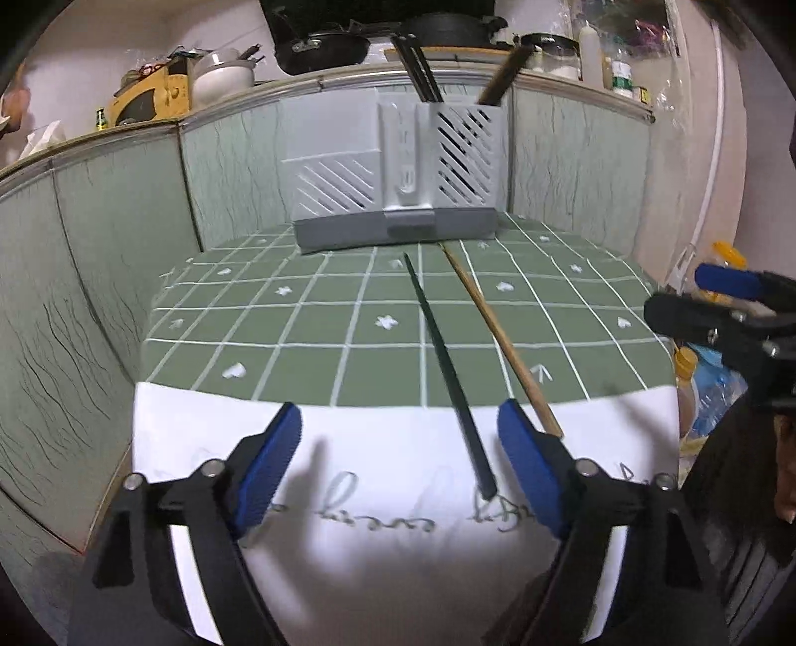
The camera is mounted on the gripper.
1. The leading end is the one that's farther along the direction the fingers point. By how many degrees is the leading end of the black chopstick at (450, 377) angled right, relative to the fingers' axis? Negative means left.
-8
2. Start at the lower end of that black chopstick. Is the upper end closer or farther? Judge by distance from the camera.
Farther
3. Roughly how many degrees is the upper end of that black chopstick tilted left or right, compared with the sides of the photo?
Left by 20°
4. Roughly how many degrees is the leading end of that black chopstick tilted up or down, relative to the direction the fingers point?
Up by 22°
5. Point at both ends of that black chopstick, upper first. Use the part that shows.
(404, 254) and (492, 500)
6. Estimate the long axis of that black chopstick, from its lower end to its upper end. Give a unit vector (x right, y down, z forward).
x=-0.13, y=-0.58, z=0.80
